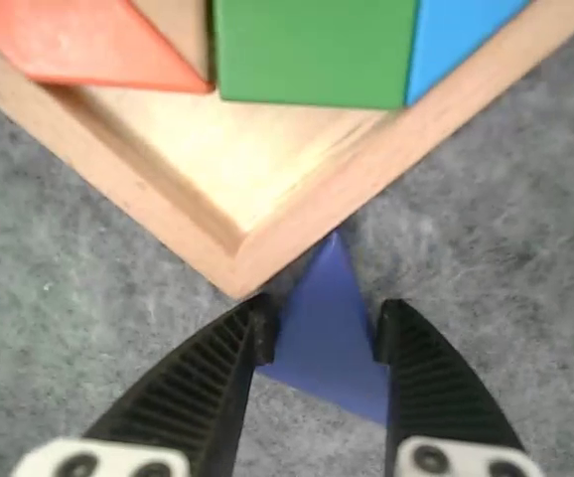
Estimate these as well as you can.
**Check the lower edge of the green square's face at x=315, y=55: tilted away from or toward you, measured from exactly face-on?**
Away from me.

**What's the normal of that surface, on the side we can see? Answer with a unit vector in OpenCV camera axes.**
[-0.03, 0.53, -0.85]

